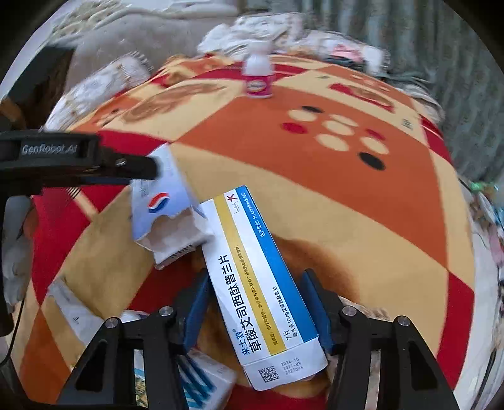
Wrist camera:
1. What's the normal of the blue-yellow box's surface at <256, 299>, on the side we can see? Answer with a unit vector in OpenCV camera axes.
[-0.17, -0.60, -0.78]
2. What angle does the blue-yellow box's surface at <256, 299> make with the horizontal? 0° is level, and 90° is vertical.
8°
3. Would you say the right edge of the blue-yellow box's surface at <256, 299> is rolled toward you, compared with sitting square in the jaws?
yes
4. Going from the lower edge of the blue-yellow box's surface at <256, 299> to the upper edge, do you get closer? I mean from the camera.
no
